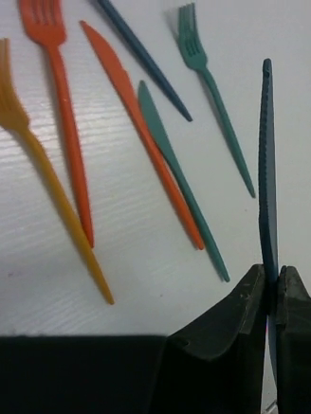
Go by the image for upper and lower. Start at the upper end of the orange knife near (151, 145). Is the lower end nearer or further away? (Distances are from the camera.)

further away

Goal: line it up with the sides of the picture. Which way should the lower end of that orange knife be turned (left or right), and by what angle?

turn it left by 26°

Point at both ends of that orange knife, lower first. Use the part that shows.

(201, 249) and (89, 18)

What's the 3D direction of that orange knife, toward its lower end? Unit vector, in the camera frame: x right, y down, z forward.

[0.42, 0.86, 0.29]

